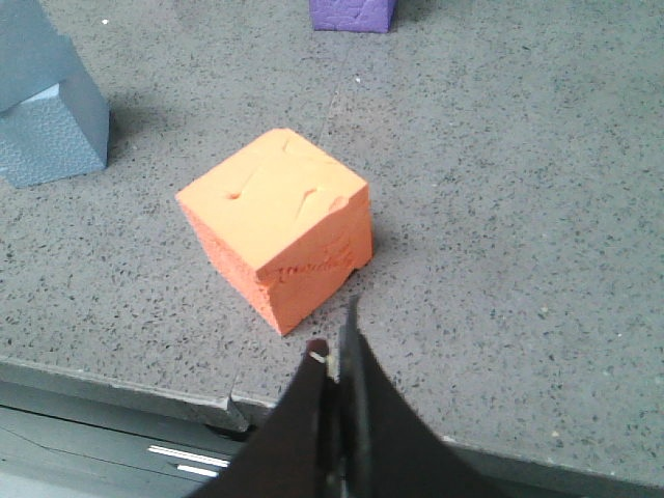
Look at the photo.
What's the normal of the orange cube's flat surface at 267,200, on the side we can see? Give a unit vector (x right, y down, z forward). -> (-0.09, -0.58, -0.81)
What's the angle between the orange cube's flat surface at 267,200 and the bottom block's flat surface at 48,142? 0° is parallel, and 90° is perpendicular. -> 88 degrees
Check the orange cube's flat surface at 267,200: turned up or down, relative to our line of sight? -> up
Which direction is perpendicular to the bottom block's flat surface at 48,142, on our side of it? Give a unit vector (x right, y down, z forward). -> (0.23, 0.80, -0.56)
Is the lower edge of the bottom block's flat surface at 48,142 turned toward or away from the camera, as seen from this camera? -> away
